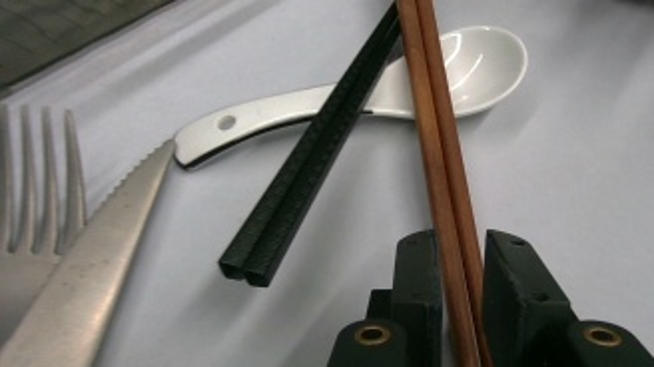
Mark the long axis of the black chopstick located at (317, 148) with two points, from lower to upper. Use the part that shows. (238, 282) and (400, 9)
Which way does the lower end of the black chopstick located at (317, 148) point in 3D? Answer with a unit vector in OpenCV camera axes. [-0.36, 0.68, -0.64]
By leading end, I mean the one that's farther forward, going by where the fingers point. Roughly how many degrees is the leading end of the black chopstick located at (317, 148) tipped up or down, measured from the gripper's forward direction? Up by 33°
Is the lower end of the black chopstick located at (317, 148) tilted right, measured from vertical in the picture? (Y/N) N
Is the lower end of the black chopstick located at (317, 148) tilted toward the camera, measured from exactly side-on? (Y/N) Y
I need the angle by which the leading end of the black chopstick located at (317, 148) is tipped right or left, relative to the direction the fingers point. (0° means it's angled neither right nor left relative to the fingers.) Right by 15°
